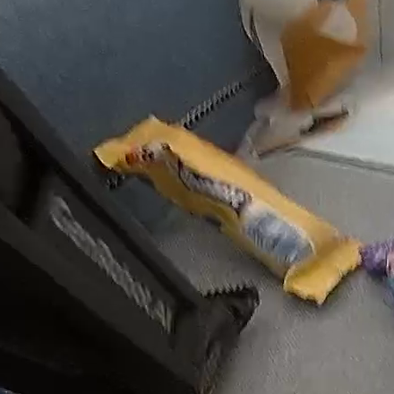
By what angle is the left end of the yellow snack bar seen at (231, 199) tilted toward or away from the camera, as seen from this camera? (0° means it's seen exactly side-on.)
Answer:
25° away from the camera
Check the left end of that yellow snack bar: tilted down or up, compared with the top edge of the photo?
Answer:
Up
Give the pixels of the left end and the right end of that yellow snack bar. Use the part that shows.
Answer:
(115, 120) and (346, 280)
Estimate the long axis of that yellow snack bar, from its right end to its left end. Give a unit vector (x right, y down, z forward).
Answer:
(-0.73, -0.52, 0.44)
